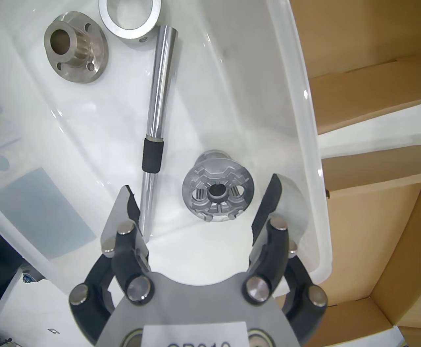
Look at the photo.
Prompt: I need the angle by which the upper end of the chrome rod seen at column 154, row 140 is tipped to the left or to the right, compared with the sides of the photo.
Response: right by 6 deg

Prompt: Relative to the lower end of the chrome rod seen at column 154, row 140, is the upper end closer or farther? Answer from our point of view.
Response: closer

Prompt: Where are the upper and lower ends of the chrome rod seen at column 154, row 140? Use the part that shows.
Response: column 168, row 26 and column 144, row 240

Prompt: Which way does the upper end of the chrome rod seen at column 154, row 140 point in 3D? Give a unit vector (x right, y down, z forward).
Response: [0.23, -0.89, -0.40]

